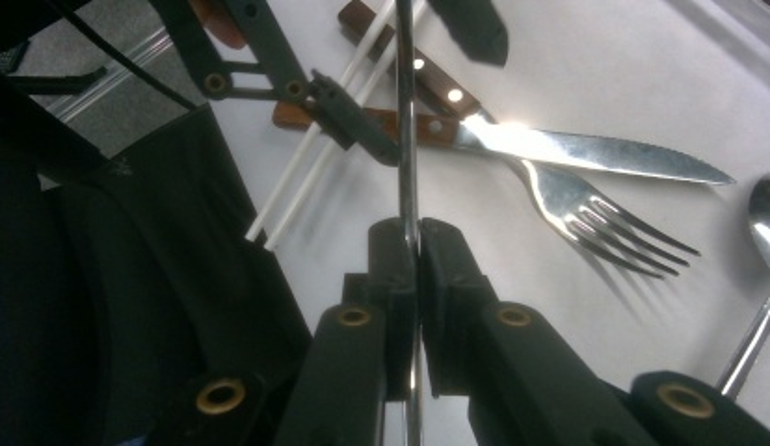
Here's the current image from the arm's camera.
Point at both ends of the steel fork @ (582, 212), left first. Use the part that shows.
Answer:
(506, 154) and (670, 280)
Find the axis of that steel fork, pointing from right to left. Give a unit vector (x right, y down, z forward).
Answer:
(-0.68, -0.66, 0.32)
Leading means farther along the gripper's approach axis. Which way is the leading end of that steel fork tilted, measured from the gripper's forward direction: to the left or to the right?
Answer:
Left
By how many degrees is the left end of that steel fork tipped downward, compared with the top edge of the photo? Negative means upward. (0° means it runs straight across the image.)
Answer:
-38
